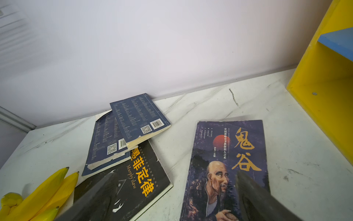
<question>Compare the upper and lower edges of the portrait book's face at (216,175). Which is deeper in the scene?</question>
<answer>the upper edge</answer>
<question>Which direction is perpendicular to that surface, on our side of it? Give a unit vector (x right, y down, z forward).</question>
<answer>x=-0.30, y=-0.62, z=-0.72</answer>
